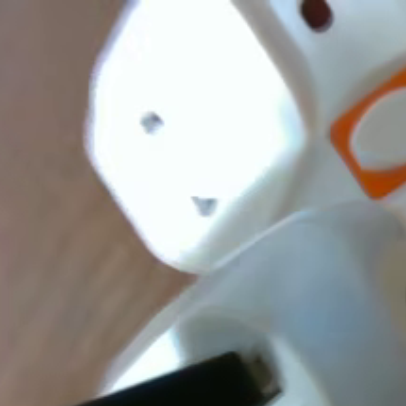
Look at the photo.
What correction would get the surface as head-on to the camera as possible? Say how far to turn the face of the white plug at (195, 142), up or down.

Turn it up by 2 degrees.

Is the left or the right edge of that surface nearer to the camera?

Right.

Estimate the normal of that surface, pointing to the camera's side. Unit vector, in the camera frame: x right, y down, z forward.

[-0.74, 0.10, -0.66]

